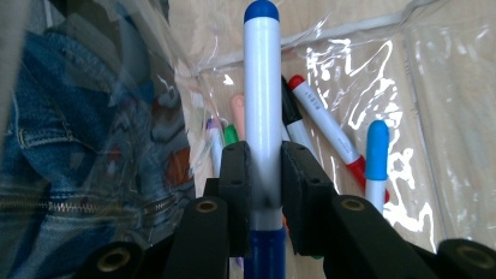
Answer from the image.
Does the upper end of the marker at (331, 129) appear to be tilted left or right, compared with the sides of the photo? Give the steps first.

Ends: upper (292, 76); lower (371, 186)
Result: left

